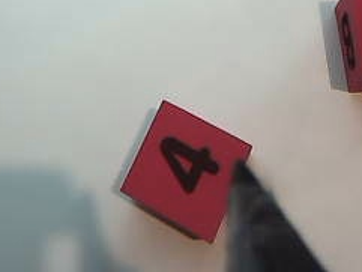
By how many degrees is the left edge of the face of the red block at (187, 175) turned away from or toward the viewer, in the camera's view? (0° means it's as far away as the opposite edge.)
away by 3°
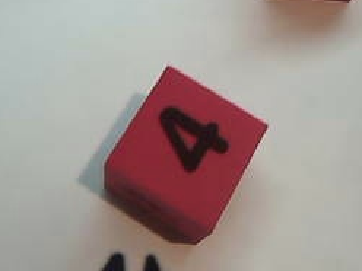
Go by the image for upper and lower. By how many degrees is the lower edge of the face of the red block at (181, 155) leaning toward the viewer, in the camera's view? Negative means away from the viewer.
12
